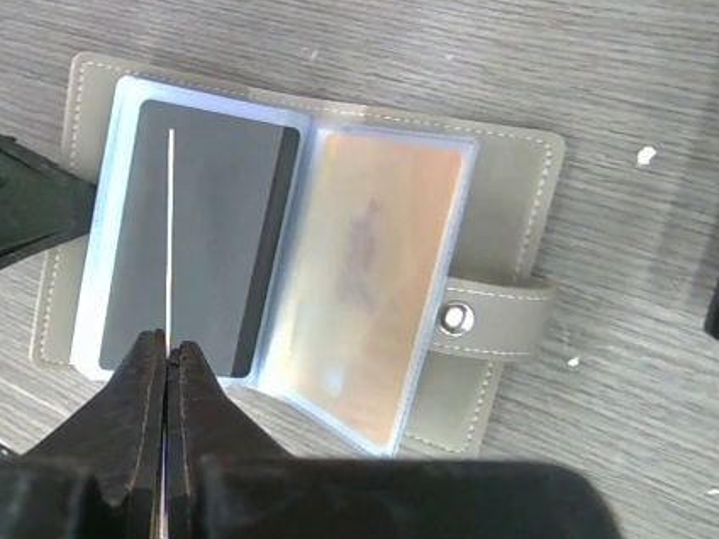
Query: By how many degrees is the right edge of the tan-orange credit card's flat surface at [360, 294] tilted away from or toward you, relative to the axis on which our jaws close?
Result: Toward me by 52°
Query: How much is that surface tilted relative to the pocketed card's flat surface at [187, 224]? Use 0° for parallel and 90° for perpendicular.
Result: 56°
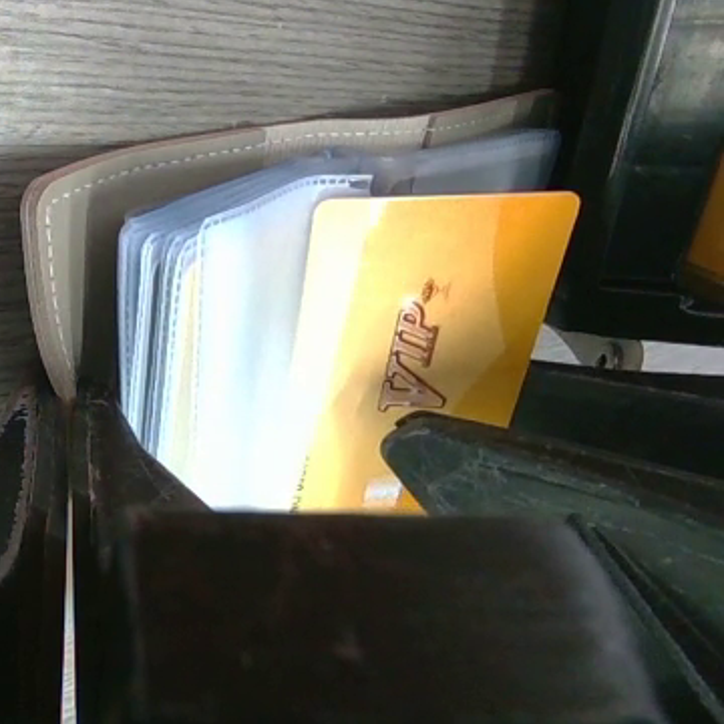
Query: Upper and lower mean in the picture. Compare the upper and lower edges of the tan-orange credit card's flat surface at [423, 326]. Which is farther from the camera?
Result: The lower edge
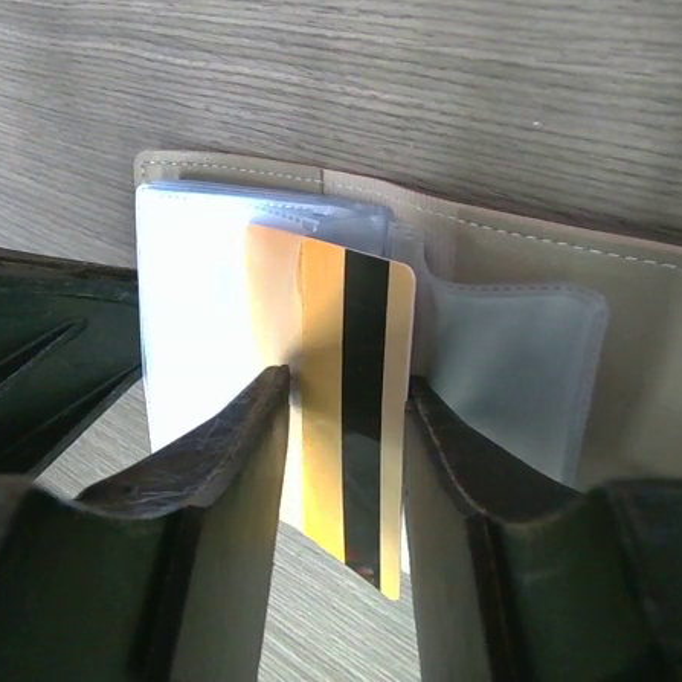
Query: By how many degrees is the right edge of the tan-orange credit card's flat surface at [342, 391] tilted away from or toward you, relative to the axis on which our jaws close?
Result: Toward me by 32°
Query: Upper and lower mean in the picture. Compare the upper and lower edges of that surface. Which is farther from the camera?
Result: The lower edge
